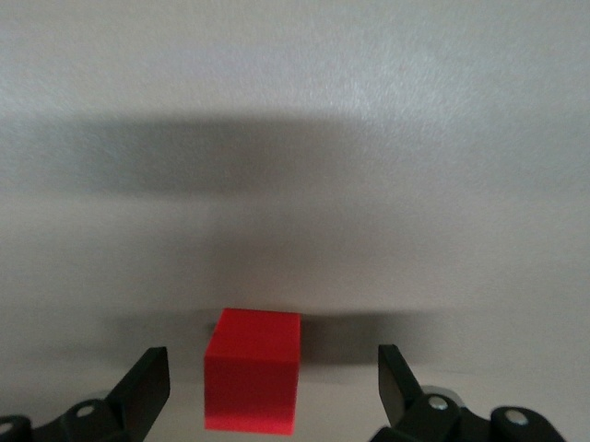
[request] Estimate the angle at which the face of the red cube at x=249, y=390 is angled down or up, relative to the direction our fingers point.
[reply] 5 degrees down
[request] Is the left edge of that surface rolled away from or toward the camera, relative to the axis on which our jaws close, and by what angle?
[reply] 2 degrees away from the camera
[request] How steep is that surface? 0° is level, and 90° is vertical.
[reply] 4 degrees
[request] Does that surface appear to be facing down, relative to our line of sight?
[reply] Yes
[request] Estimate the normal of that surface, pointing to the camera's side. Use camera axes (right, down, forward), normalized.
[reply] x=-0.03, y=0.20, z=-0.98
